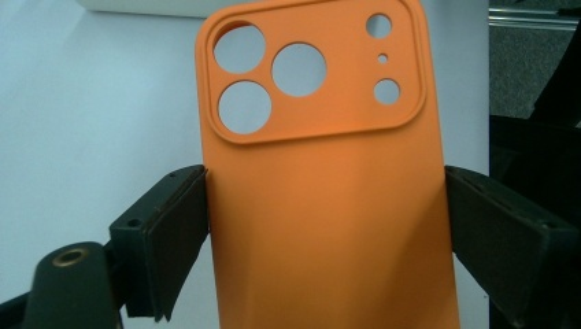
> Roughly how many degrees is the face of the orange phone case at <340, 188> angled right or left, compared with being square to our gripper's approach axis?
4 degrees left.
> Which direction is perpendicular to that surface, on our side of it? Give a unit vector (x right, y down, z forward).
(-0.07, 0.01, -1.00)
